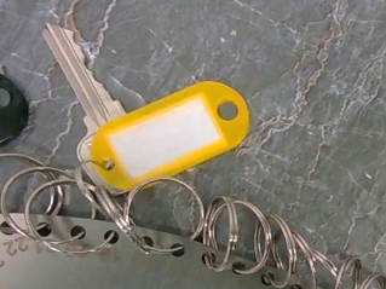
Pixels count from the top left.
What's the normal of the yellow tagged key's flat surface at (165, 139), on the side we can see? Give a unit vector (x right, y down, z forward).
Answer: [-0.24, -0.17, -0.96]
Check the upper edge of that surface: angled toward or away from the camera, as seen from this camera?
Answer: Away from the camera
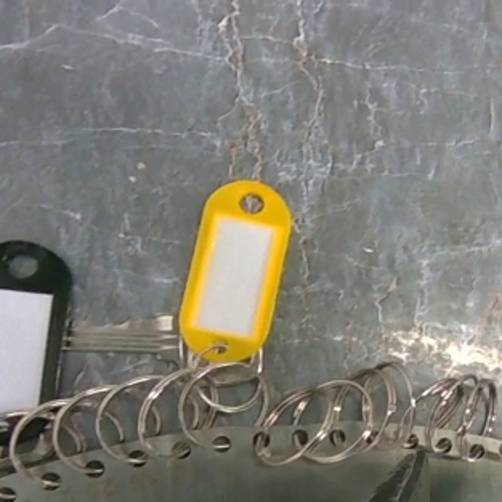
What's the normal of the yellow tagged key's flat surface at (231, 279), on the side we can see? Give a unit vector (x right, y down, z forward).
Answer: [-0.05, -0.27, -0.96]
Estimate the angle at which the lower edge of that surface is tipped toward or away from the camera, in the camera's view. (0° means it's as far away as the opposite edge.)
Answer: Toward the camera by 13 deg
